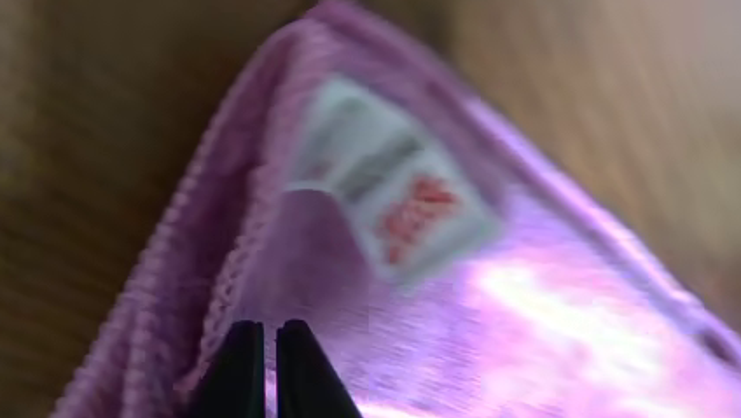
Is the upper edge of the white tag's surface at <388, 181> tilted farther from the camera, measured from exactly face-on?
No

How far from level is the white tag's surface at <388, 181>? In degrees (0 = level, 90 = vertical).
9 degrees

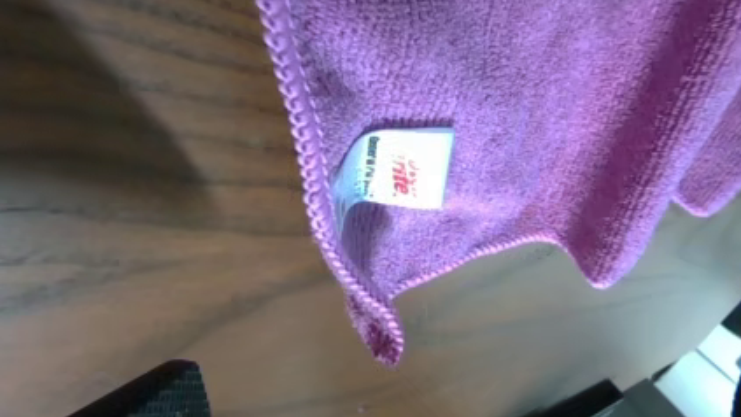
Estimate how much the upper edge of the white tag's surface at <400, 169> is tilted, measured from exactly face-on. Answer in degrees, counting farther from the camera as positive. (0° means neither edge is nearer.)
-36

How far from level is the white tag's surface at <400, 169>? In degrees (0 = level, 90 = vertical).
18 degrees

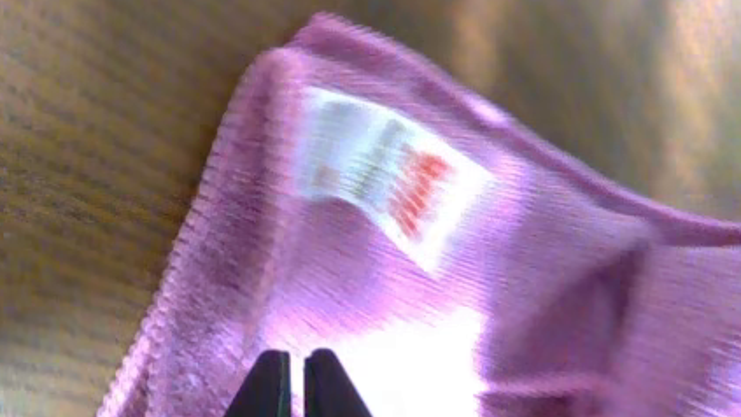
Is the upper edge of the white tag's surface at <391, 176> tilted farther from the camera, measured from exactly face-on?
No

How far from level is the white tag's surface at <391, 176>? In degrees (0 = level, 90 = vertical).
2 degrees

